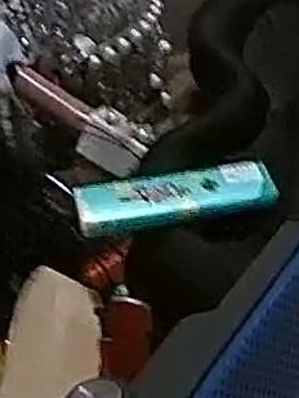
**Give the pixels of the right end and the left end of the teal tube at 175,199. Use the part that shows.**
275,179 and 75,217

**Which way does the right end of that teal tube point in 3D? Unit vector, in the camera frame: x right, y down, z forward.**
(0.97, -0.20, 0.12)

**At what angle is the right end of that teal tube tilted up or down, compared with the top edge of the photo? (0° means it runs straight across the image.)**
up by 11°

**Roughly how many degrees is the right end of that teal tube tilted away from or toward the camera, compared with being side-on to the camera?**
away by 9°

